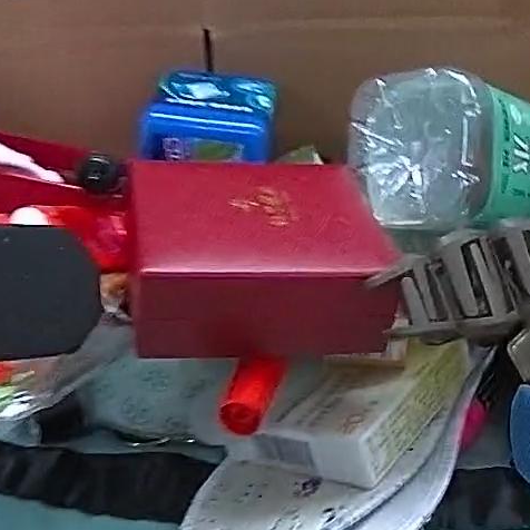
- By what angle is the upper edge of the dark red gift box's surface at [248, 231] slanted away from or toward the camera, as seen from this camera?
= 55° away from the camera
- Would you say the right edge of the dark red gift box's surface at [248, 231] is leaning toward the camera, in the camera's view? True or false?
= false
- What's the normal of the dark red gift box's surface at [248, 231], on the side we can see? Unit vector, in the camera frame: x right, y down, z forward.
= (0.12, -0.79, -0.60)
